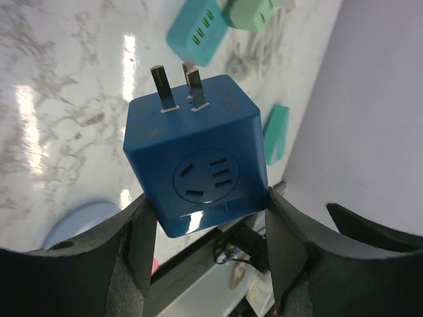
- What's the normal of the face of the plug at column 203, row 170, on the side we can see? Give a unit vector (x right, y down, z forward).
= [0.20, 0.53, -0.83]
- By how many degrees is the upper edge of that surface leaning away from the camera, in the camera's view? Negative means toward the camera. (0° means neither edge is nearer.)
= -35
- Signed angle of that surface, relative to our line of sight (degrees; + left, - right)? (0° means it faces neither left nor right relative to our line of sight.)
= -12
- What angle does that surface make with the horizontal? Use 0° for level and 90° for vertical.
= 38 degrees.
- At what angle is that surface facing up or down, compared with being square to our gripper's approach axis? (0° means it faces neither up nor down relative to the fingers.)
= Up by 17 degrees.
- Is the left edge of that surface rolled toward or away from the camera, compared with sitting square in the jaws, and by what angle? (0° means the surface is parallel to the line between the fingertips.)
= Toward by 12 degrees.
